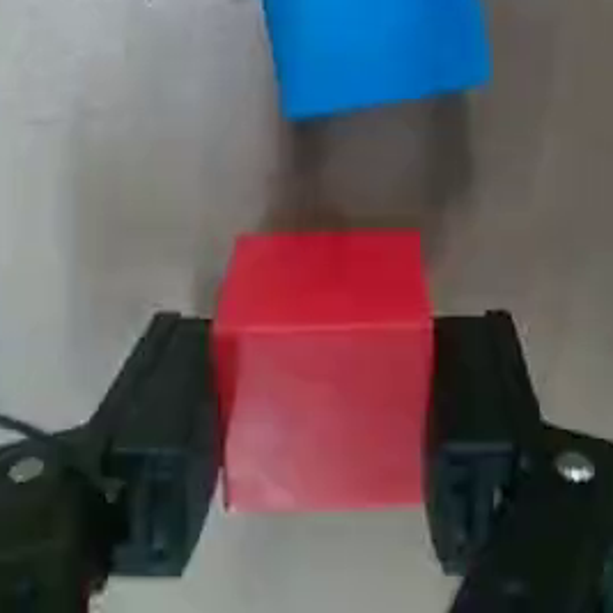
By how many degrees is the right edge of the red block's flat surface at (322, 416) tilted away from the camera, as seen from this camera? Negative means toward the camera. -5
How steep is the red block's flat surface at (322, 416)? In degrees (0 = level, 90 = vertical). 5 degrees
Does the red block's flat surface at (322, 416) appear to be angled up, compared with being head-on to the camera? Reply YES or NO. NO
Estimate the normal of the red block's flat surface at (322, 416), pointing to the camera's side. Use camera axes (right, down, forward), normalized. x=-0.10, y=0.48, z=-0.87
